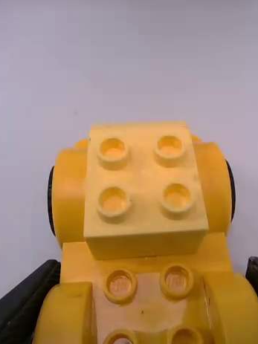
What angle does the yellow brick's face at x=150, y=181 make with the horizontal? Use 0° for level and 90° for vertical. 3 deg.
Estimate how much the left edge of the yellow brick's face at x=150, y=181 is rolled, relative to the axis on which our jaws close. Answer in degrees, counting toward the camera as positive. 2
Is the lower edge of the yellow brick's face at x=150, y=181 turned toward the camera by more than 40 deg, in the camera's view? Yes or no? No.
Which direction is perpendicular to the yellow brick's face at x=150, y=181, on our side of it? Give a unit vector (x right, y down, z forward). (-0.05, -0.49, -0.87)
